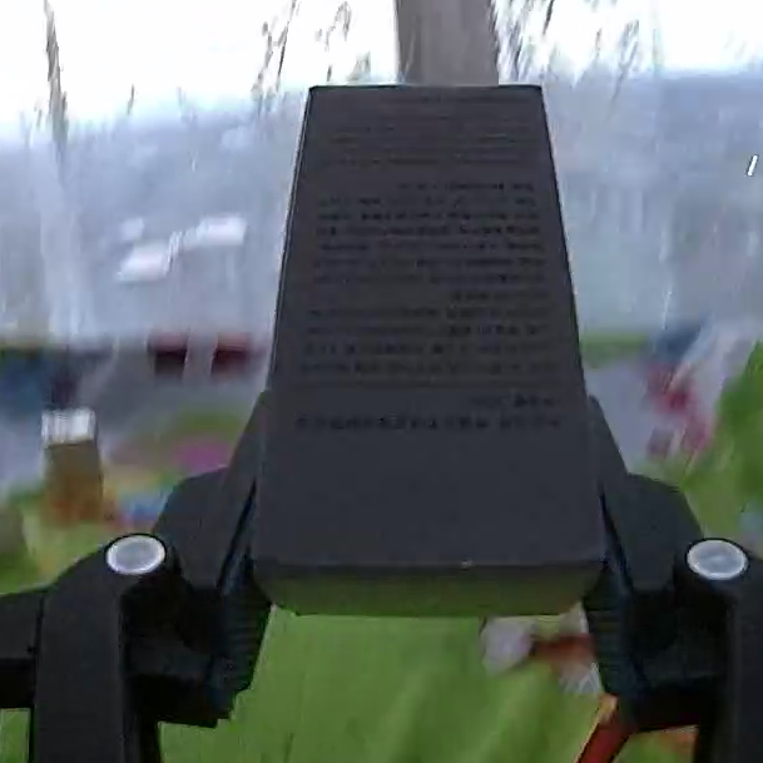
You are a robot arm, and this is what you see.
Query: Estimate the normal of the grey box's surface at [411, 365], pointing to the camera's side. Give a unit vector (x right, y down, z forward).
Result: x=-0.05, y=-0.44, z=-0.90
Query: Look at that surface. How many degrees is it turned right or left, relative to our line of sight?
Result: 1° left.
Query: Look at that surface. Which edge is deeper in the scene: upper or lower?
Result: Upper.
